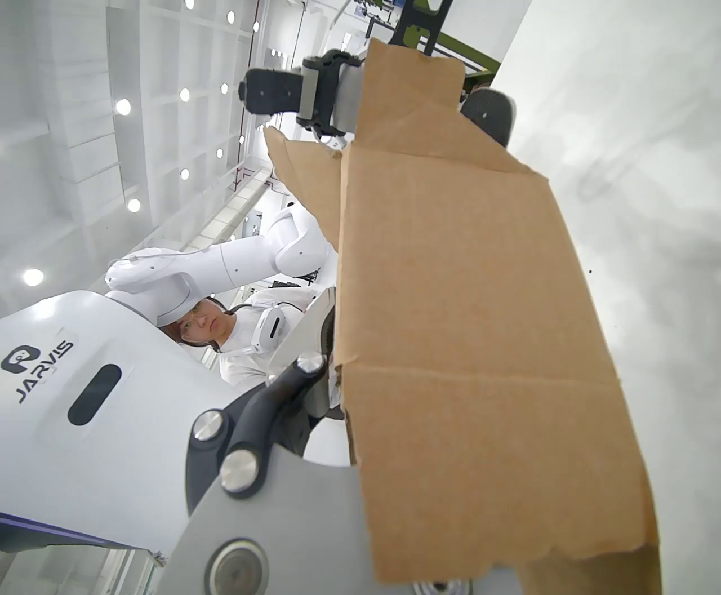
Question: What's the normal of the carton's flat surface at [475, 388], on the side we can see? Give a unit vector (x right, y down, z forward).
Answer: [0.05, -0.40, -0.92]

